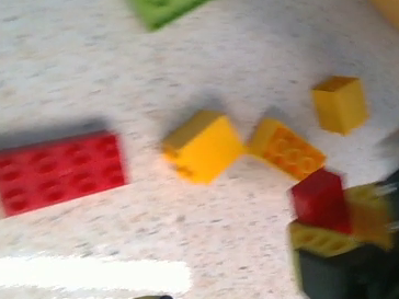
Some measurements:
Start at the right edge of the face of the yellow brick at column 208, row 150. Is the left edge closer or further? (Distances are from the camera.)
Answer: Closer
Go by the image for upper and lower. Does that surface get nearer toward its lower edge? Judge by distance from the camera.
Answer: No
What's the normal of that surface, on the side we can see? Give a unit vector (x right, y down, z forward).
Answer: x=0.43, y=0.17, z=-0.89
